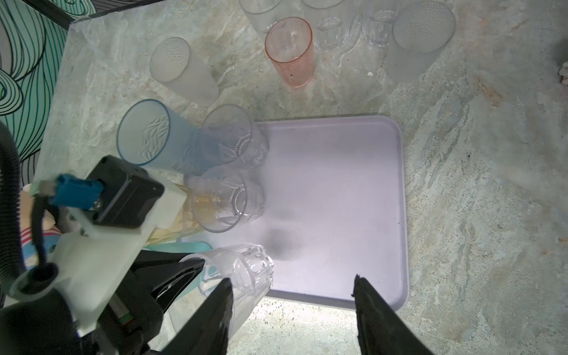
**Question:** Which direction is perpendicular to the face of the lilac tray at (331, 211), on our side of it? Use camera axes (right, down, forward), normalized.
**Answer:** (-0.27, -0.16, -0.95)

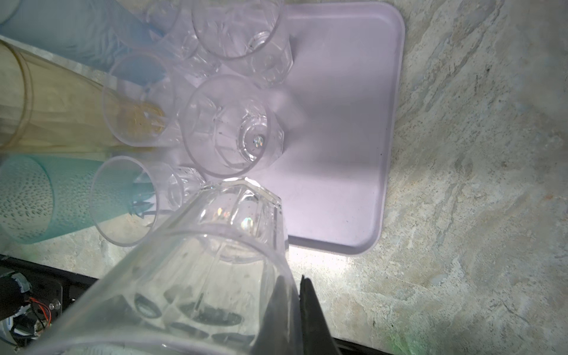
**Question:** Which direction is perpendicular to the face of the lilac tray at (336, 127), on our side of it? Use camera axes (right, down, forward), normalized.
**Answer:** (-0.23, 0.04, -0.97)

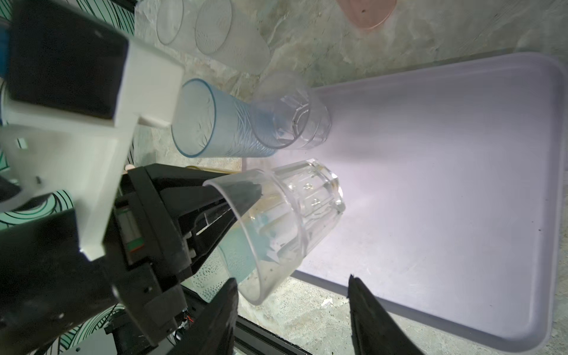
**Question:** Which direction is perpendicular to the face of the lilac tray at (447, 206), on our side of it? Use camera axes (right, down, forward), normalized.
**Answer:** (-0.54, 0.02, -0.84)

